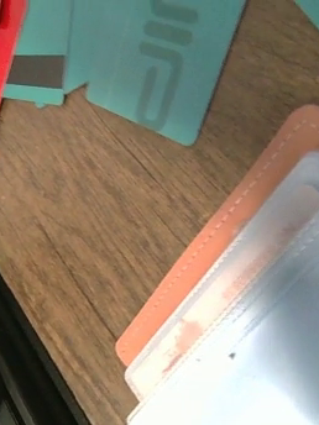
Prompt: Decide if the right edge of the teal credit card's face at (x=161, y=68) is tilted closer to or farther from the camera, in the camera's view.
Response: Closer to the camera

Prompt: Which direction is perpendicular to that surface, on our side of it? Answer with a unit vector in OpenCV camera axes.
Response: x=-0.67, y=0.05, z=-0.74

